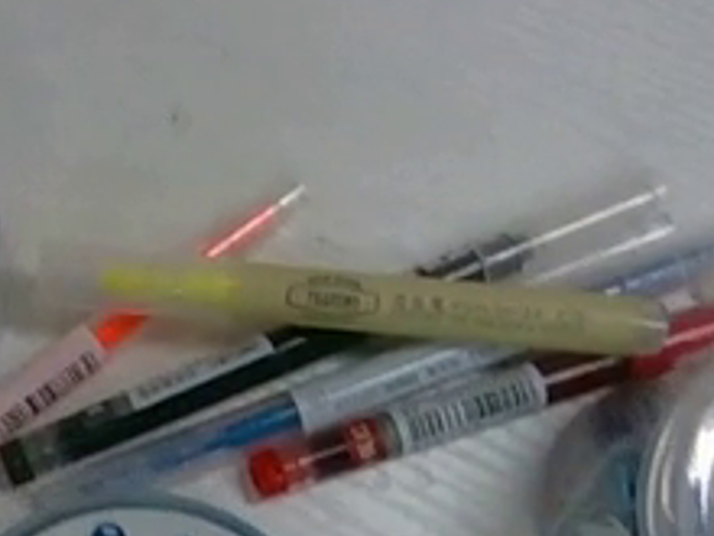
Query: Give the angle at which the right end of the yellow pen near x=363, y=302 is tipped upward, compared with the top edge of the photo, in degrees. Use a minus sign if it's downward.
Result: -5
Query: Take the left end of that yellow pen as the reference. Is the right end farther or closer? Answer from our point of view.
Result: Farther
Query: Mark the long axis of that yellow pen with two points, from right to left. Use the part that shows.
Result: x=666, y=331 and x=91, y=277
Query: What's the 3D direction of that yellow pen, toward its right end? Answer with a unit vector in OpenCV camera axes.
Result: x=0.98, y=0.12, z=0.19
